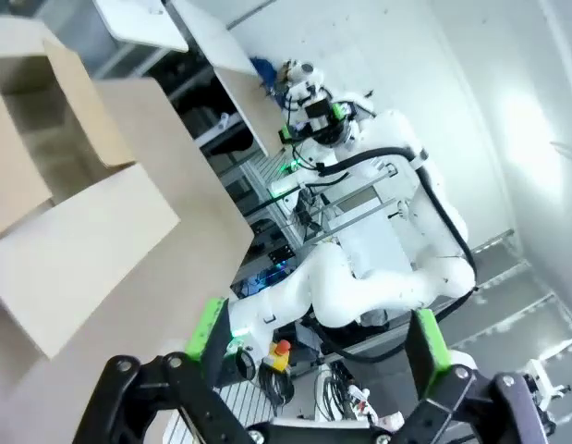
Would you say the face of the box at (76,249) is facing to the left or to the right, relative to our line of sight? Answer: to the right
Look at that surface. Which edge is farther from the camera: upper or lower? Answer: the upper edge
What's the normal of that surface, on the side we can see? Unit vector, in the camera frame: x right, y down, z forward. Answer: x=0.81, y=-0.49, z=-0.32
